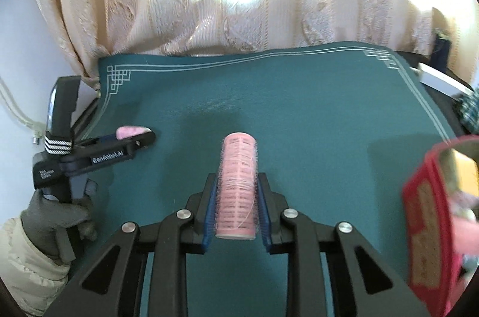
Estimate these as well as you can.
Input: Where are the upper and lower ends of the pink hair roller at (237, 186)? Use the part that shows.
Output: (239, 132) and (235, 239)
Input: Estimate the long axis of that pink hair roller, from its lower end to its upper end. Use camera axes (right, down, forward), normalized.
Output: [0.03, -0.87, 0.49]
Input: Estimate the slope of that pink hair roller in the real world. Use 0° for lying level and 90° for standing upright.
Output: 6 degrees.
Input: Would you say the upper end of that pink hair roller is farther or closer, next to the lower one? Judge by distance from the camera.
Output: Farther.
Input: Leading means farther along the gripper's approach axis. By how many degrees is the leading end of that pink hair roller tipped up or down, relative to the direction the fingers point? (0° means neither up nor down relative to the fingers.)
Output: 37 degrees up.
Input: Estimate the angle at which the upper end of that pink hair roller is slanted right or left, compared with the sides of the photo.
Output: 2 degrees right.
